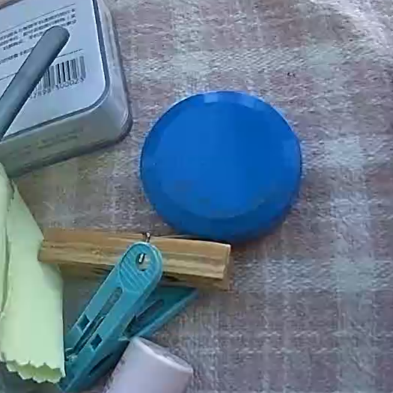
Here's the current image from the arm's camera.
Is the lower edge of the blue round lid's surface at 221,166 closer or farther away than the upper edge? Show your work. Normal (right, down, forward): x=-0.14, y=-0.33, z=-0.93
Result: Closer
